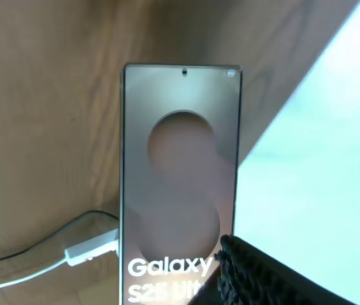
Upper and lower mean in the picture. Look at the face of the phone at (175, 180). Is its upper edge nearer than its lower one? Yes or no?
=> Yes.
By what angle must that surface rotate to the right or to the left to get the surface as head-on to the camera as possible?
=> Turn it 21° to the left.
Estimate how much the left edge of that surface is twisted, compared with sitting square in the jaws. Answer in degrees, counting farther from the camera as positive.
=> -6
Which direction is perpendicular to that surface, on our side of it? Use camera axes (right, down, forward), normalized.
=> x=0.36, y=0.17, z=-0.92
